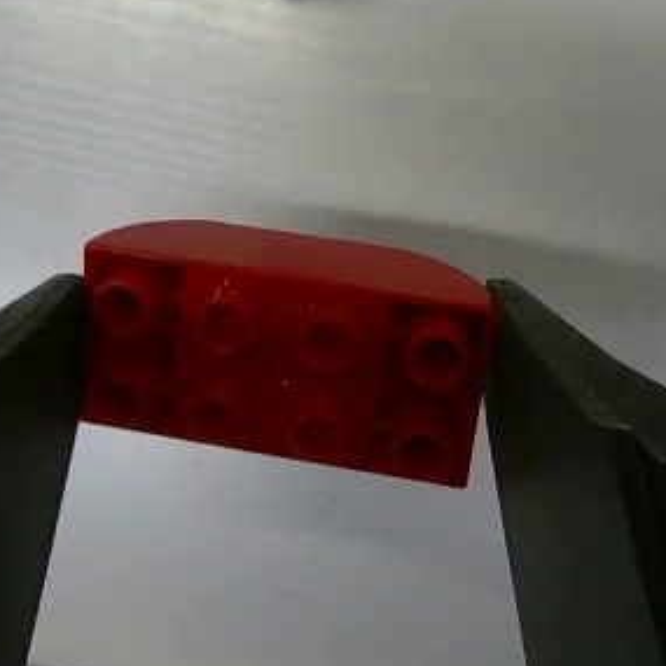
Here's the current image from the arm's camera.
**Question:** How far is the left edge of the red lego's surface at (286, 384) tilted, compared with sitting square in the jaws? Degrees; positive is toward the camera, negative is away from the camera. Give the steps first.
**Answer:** Normal (right, down, forward): [-0.13, 0.44, -0.89]
Line between the fingertips: [1.00, 0.00, 0.01]
Result: -8

